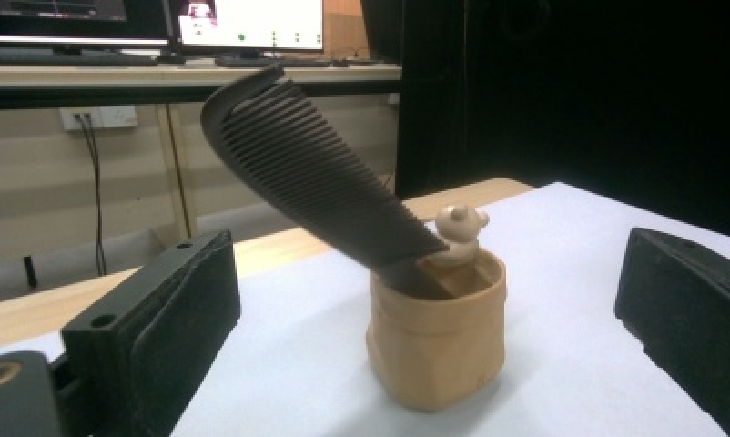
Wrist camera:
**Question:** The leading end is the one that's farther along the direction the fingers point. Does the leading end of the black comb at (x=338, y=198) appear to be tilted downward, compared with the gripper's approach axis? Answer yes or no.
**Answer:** yes

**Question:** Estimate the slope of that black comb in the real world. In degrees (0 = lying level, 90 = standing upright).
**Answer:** 45 degrees

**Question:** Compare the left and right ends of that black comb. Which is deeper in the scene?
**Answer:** right

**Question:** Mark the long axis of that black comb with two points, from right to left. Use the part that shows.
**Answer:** (x=449, y=297) and (x=217, y=89)

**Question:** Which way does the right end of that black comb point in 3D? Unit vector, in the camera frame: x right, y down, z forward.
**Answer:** x=0.56, y=0.51, z=0.66

